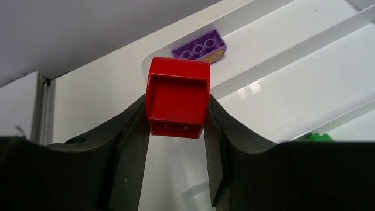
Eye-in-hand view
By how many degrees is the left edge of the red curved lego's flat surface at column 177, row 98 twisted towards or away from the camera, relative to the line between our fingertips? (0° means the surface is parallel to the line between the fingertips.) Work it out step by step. Normal (right, down, forward): (0.05, 0.02, -1.00)
Line between the fingertips: (1.00, 0.01, 0.00)
Result: towards by 3°
